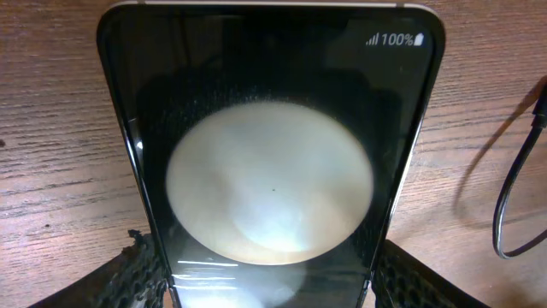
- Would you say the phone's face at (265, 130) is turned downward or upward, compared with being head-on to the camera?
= Down.
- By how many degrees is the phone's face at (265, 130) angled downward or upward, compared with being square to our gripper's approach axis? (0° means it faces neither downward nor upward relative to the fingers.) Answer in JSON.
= {"direction": "none", "degrees": 0}
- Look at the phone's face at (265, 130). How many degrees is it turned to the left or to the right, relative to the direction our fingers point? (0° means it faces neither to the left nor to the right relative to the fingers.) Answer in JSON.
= {"direction": "right", "degrees": 1}
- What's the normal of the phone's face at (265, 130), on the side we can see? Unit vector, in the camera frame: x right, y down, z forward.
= (0.01, 0.44, -0.90)
